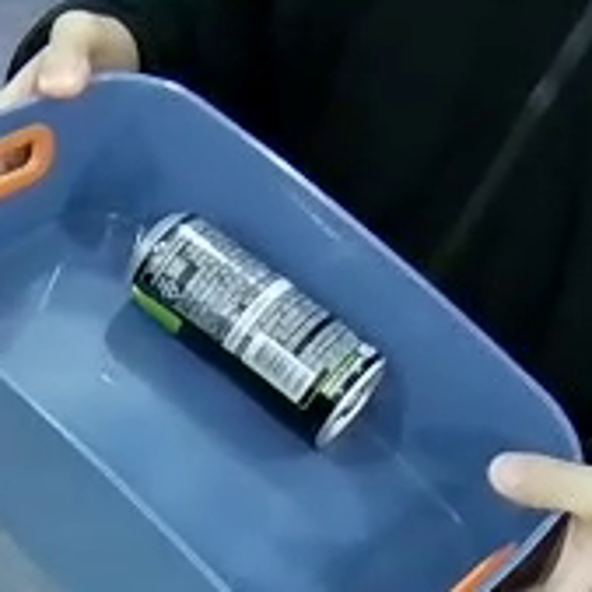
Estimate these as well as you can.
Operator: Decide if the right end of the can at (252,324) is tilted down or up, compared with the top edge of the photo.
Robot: down
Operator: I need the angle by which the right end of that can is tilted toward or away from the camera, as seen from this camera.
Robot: 12 deg toward
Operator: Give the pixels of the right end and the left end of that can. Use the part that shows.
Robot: (362,411) and (139,241)
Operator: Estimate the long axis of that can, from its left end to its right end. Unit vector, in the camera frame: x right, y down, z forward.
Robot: [0.78, 0.60, -0.19]
